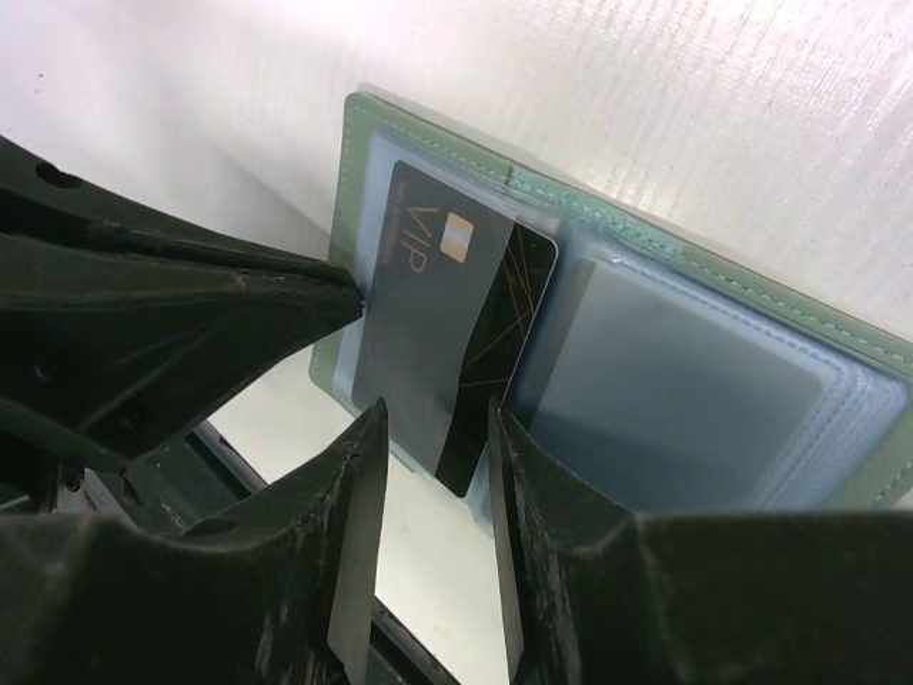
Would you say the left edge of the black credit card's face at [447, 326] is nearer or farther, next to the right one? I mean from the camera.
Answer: farther
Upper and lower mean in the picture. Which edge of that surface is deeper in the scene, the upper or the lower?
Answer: lower
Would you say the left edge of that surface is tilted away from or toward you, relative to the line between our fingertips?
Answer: away
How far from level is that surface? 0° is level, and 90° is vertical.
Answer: 3°
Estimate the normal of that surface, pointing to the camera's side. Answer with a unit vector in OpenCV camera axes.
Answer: [-0.63, 0.29, -0.72]
